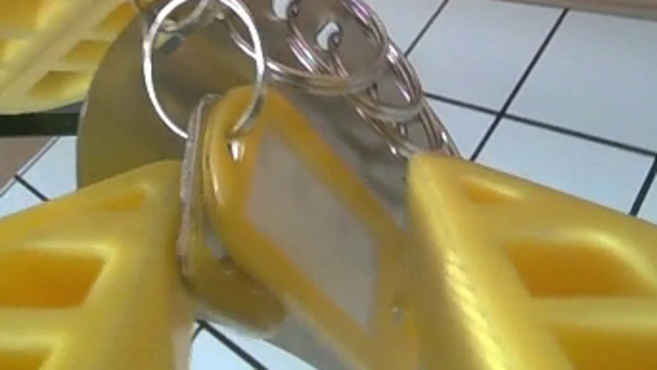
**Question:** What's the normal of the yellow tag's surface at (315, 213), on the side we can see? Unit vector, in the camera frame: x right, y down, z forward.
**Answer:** x=0.66, y=-0.06, z=-0.75

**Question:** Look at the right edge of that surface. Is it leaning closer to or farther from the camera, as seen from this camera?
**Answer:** Farther

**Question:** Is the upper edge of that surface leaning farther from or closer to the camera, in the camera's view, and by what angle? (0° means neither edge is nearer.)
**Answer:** Farther by 3 deg

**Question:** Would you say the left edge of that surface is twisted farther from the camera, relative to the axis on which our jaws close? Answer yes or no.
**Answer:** No

